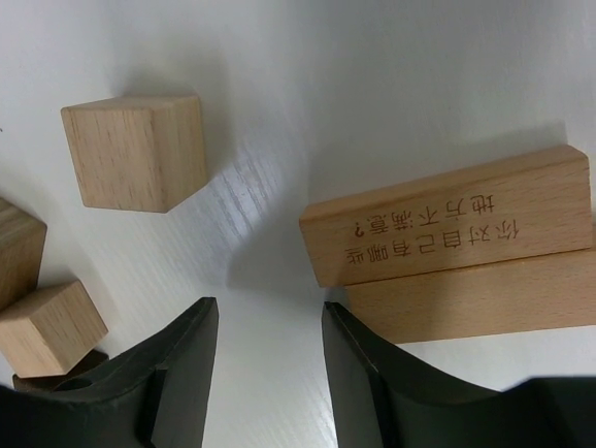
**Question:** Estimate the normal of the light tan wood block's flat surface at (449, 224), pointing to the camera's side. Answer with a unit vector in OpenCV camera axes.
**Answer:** x=-0.23, y=0.36, z=-0.90

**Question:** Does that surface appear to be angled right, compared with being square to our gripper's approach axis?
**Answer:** No.

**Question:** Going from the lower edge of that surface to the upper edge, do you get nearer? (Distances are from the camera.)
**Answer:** Yes.

